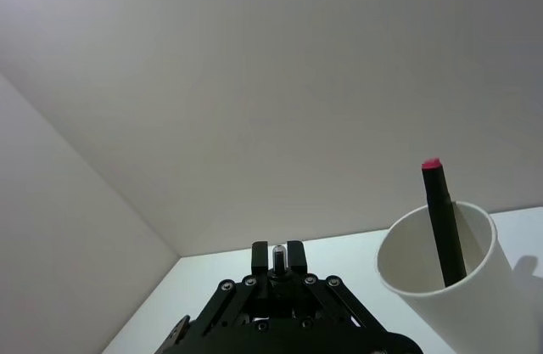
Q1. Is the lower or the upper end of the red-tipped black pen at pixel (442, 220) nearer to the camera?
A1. upper

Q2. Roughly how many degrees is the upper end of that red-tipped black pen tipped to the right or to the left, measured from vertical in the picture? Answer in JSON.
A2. {"direction": "left", "degrees": 12}

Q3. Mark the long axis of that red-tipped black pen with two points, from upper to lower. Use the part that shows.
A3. (430, 159) and (456, 286)

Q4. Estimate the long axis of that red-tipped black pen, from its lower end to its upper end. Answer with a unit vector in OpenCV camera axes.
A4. x=-0.22, y=-0.97, z=-0.10

